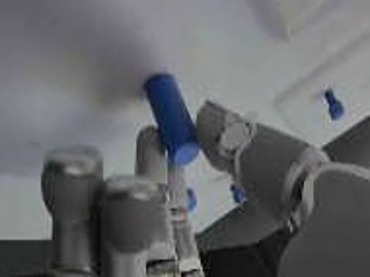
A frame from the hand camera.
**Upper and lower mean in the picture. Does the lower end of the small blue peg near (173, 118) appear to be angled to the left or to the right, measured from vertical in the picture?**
Right.

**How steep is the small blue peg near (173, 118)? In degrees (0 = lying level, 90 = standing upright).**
82°.

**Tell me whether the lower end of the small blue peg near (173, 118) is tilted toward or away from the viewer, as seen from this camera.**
Toward.

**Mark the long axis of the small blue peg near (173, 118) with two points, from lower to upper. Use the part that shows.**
(189, 162) and (156, 73)

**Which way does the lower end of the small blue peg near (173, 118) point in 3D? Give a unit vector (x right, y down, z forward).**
[0.36, 0.73, -0.58]

